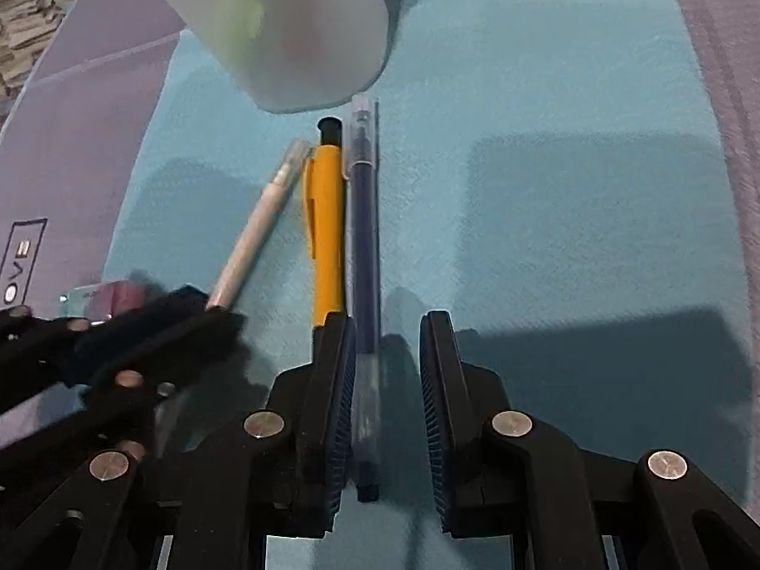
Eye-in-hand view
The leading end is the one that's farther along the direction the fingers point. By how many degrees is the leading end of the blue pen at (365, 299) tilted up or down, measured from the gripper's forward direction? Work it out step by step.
Ends: upper (361, 95); lower (371, 501)
Axis, lower to upper (right, down, forward): x=-0.03, y=-0.95, z=0.32
Fingers: x=0.02, y=-0.42, z=0.91
Result: 46° up
